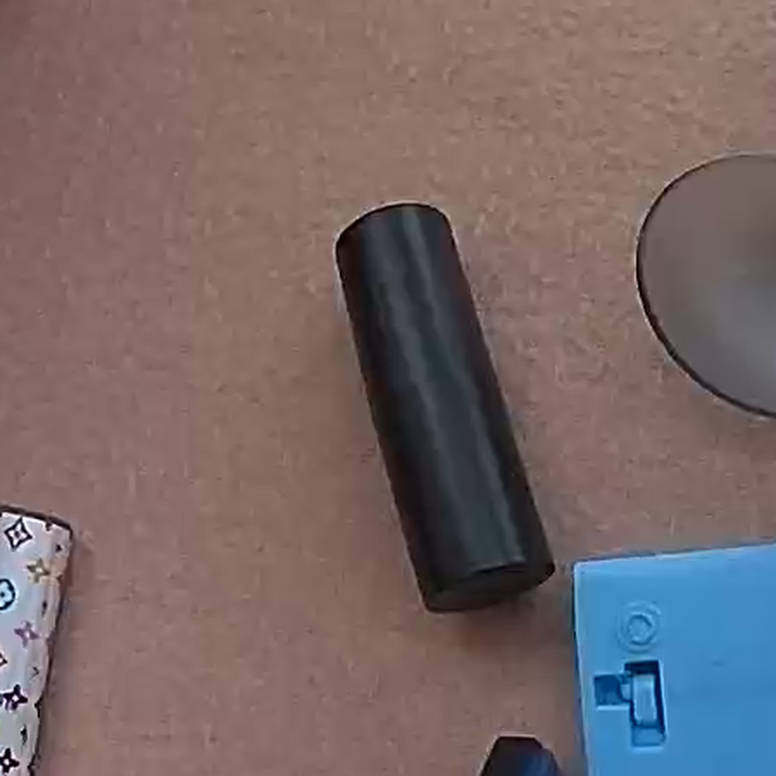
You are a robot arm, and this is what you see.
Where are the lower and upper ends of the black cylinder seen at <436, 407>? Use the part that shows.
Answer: <493, 608> and <385, 204>
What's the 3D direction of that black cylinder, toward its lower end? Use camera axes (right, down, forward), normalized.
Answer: (0.22, 0.88, -0.42)
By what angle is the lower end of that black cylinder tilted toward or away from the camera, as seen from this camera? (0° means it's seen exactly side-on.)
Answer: 24° toward
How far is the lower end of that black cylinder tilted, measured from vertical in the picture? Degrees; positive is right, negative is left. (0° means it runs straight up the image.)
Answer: 15
